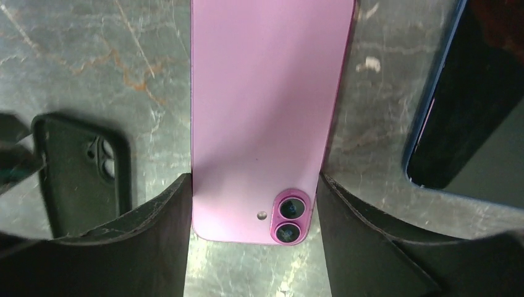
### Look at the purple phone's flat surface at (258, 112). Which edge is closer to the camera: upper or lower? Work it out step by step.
Normal (right, down, forward): x=0.01, y=0.33, z=-0.94
Result: Upper.

